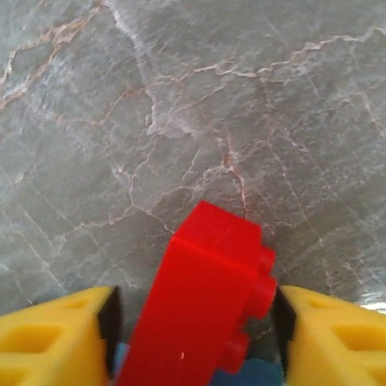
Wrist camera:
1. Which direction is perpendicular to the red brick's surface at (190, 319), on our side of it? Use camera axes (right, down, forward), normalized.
x=-0.15, y=0.15, z=-0.98
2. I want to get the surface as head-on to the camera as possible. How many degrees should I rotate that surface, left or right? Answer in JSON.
{"turn": "right", "degrees": 10}
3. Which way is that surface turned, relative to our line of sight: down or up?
down
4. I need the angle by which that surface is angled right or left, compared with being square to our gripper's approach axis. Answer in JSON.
{"direction": "left", "degrees": 9}
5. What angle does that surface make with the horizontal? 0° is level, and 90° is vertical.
6 degrees
